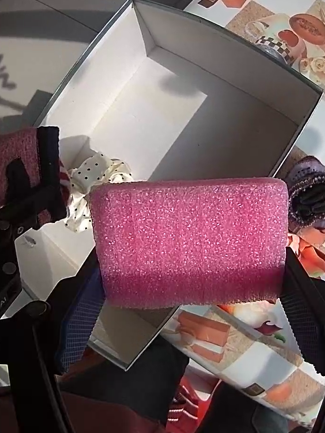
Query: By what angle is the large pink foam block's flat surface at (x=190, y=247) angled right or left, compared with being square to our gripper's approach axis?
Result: Left by 1°
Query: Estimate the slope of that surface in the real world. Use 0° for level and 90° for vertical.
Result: 14°
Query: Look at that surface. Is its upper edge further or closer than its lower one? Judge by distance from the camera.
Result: Closer
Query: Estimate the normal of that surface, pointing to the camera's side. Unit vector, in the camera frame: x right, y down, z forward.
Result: (-0.11, 0.23, -0.97)
